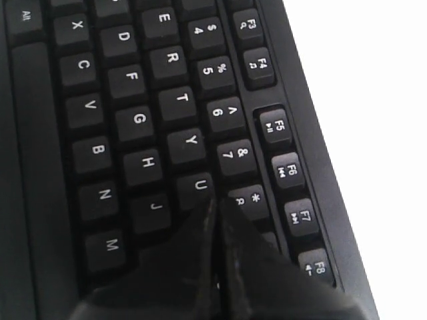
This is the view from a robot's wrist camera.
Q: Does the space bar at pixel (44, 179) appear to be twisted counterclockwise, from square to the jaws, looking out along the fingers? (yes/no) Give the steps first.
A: Ends: upper (27, 42); lower (62, 319)
Axis, lower to upper (right, down, forward): [-0.22, -0.96, 0.15]
Fingers: [-0.01, -0.39, 0.92]
Result: yes
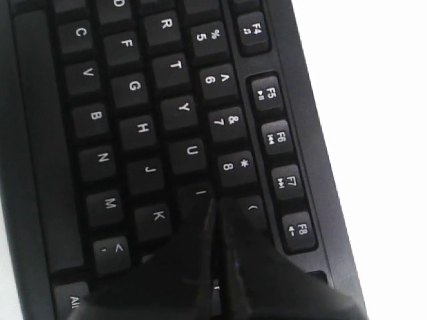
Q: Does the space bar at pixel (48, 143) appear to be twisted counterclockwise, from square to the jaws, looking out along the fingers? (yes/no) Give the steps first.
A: Ends: upper (28, 11); lower (66, 269)
Axis, lower to upper (right, down, forward): [-0.19, -0.98, 0.05]
Fingers: [-0.01, -0.39, 0.92]
Result: yes
